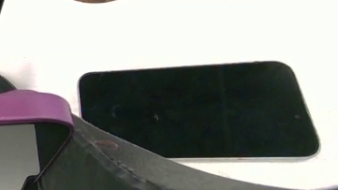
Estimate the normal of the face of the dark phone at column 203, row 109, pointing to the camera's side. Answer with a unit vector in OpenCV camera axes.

(0.20, -0.39, -0.90)

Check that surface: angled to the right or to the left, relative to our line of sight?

right

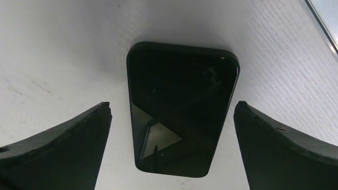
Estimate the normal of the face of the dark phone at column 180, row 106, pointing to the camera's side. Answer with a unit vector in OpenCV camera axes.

(-0.09, 0.67, -0.73)

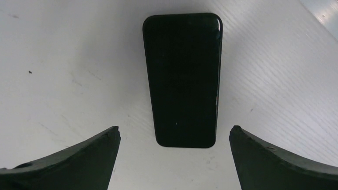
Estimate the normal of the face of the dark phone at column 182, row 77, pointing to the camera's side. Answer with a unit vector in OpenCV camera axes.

(-0.14, 0.40, -0.91)

